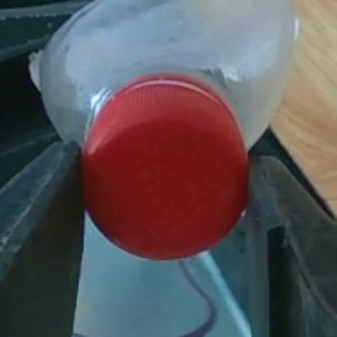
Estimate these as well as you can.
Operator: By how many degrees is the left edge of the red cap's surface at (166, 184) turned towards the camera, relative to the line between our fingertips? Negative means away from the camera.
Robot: 3
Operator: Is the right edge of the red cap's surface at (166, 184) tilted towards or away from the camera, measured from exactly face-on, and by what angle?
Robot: 0°
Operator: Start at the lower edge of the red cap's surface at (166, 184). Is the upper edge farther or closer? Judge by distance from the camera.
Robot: closer
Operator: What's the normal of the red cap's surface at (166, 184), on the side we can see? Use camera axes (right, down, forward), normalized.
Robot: (0.00, 0.35, -0.94)
